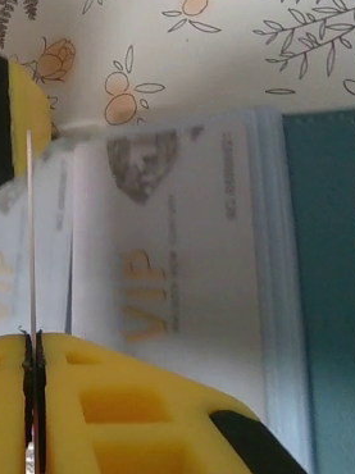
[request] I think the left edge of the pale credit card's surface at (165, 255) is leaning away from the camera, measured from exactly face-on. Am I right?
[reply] Yep
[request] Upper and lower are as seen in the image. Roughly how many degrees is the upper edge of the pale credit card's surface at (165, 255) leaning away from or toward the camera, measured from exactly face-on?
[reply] Away by 6°
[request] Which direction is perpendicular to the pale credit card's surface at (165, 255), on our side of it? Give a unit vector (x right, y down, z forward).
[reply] (-0.39, -0.12, -0.91)
